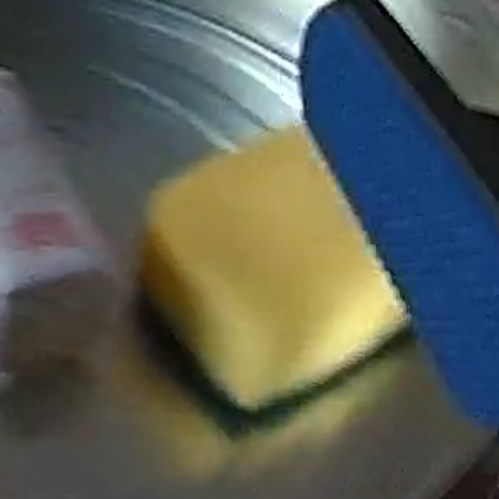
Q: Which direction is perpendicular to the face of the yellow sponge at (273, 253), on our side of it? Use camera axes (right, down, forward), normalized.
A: x=0.09, y=-0.58, z=-0.81
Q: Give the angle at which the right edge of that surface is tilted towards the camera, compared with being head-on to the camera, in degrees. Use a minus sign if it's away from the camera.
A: -7
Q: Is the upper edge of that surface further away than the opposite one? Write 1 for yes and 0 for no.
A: 1
